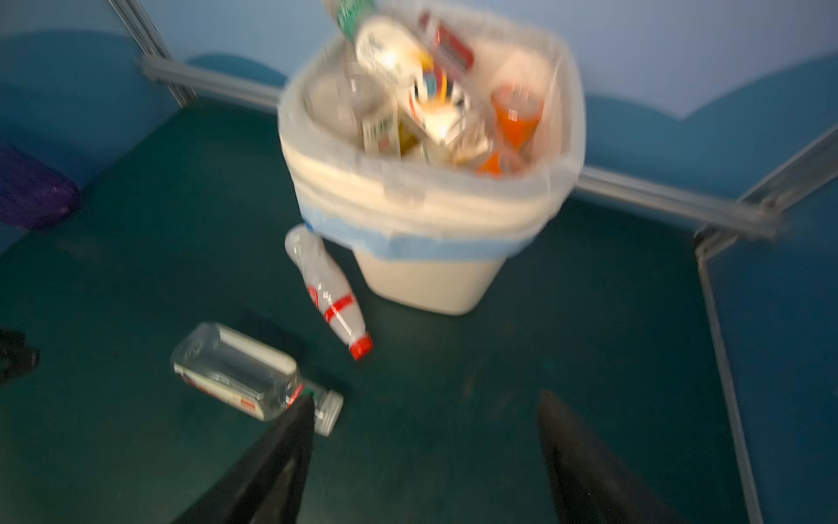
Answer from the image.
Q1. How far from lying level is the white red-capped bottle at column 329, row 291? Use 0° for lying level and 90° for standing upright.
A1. 8°

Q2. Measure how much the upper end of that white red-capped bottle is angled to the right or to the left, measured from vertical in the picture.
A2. 30° to the left

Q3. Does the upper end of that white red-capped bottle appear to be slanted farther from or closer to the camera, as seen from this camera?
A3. farther from the camera

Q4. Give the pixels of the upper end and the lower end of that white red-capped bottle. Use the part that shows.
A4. column 293, row 227 and column 365, row 354

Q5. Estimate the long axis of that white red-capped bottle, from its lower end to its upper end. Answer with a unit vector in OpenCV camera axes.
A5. x=-0.58, y=-0.77, z=0.26

